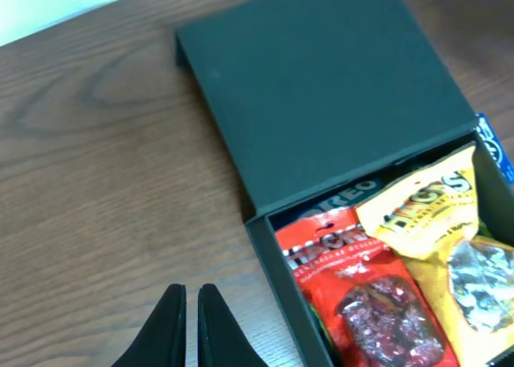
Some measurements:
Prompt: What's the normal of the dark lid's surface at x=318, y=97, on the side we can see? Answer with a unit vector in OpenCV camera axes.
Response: (0.18, -0.21, -0.96)

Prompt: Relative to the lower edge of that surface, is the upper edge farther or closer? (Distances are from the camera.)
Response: Farther

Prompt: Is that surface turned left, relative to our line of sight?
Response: No

